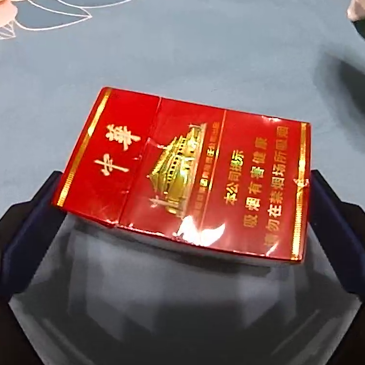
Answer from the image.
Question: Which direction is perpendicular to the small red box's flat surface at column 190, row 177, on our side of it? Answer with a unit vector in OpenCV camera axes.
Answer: (-0.02, -0.33, -0.94)

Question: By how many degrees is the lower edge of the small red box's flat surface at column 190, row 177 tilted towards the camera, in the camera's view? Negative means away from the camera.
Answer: 20

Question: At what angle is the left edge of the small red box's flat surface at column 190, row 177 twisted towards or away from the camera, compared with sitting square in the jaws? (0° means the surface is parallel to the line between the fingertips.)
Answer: Away from the camera by 2°.

